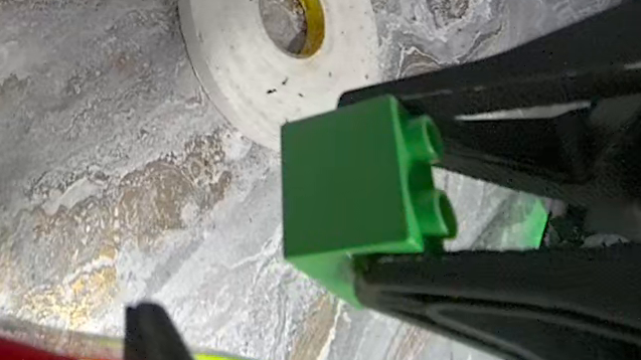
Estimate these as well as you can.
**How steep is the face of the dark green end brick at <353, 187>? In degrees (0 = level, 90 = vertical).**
78 deg

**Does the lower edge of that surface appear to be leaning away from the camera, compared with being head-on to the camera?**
no

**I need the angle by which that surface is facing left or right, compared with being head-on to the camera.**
left by 30 deg

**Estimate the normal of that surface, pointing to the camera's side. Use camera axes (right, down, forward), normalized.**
x=-0.50, y=-0.35, z=-0.79

